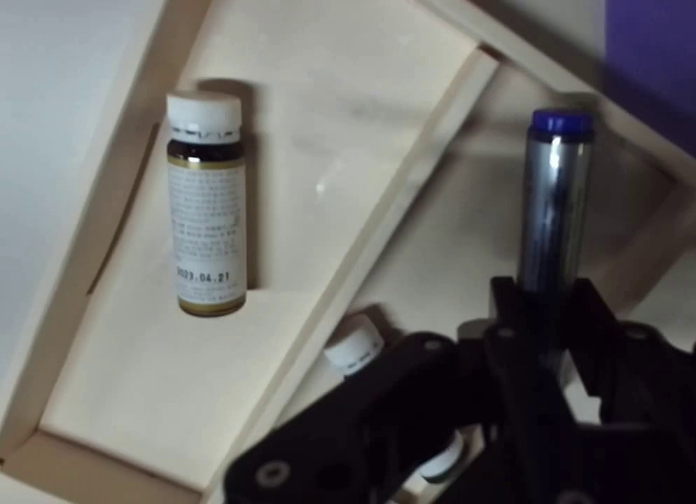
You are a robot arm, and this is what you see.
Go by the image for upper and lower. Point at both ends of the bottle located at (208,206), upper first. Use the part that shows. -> (208,91) and (207,316)
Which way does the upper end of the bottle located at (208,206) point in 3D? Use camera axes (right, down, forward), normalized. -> (0.11, -0.90, -0.41)
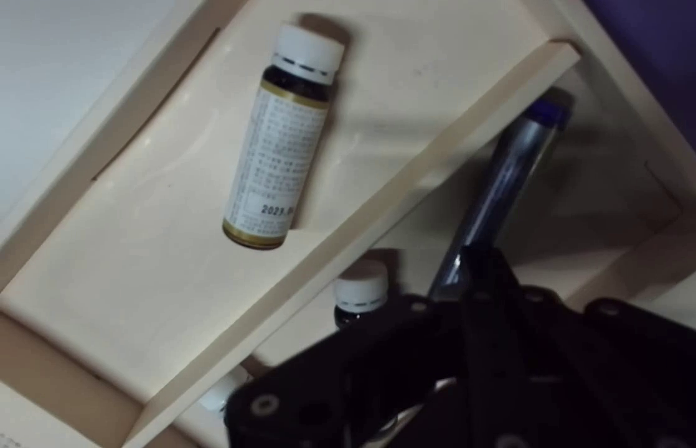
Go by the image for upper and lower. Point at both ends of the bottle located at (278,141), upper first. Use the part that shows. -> (308,30) and (250,246)
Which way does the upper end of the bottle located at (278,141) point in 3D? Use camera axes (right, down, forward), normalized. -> (0.30, -0.89, -0.34)
